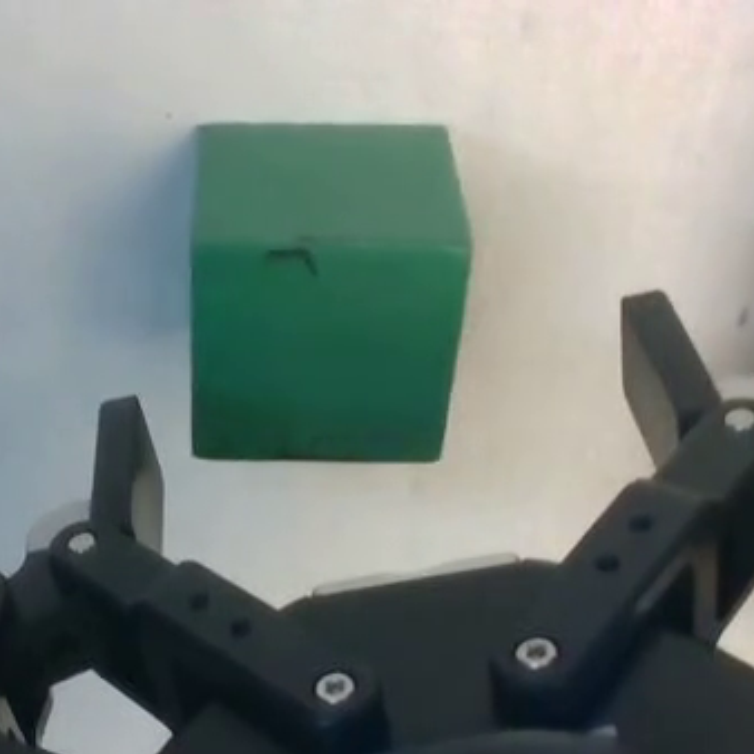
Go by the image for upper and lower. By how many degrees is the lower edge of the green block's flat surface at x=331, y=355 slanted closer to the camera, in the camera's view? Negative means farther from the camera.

-33

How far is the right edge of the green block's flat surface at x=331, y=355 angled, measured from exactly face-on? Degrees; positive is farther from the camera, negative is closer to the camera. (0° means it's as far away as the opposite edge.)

2

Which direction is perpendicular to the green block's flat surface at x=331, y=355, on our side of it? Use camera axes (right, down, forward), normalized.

x=0.06, y=0.55, z=-0.83

